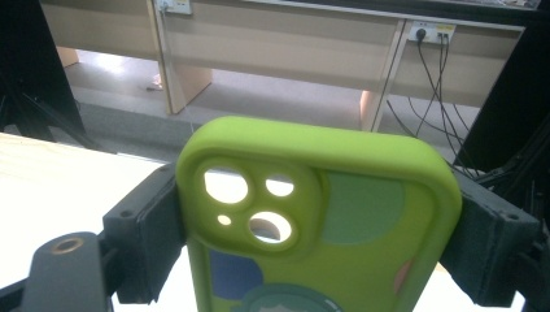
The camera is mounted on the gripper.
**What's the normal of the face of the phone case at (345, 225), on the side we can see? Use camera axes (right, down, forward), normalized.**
(-0.13, 0.40, -0.91)

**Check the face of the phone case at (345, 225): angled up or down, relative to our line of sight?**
down

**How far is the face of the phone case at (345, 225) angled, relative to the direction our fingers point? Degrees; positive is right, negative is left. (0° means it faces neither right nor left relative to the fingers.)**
-8

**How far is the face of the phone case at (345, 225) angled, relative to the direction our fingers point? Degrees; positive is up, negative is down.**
-6

